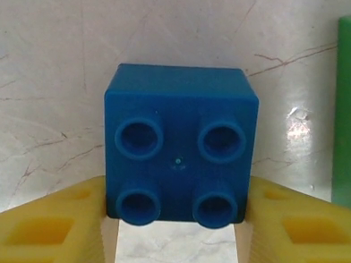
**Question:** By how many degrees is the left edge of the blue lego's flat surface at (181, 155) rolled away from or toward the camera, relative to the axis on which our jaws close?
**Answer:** 1° toward the camera

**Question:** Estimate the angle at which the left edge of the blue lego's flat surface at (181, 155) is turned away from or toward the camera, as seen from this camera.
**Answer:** 2° toward the camera

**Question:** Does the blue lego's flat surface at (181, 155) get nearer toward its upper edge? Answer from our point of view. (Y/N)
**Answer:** Y

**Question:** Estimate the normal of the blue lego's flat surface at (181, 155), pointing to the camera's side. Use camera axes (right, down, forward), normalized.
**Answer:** x=0.02, y=0.41, z=-0.91

